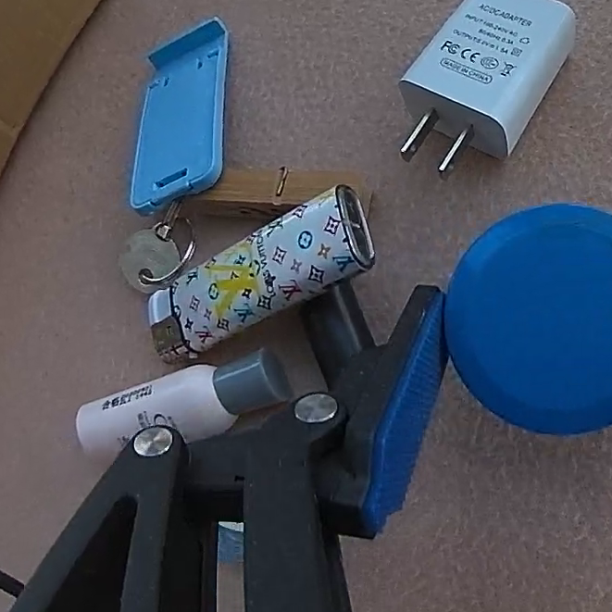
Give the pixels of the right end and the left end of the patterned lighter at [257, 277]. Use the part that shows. [368, 216] and [149, 338]
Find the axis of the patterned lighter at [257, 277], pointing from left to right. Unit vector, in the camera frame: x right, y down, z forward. (0.74, -0.37, -0.56)
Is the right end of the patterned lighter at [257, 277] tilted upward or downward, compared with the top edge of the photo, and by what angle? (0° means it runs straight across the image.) up by 29°
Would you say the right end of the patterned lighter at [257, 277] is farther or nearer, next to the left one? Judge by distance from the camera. nearer
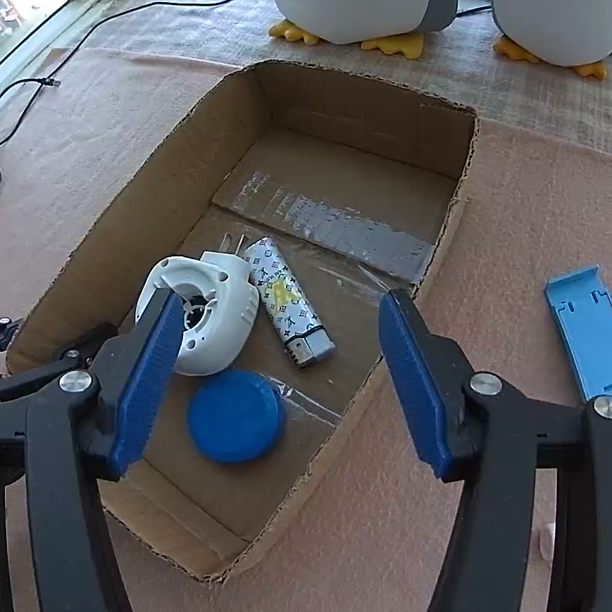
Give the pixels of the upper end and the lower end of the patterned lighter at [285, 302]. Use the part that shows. [254, 242] and [317, 363]
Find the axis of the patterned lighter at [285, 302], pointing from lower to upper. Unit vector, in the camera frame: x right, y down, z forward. (-0.44, -0.81, 0.40)
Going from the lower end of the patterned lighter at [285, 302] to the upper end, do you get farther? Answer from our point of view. yes
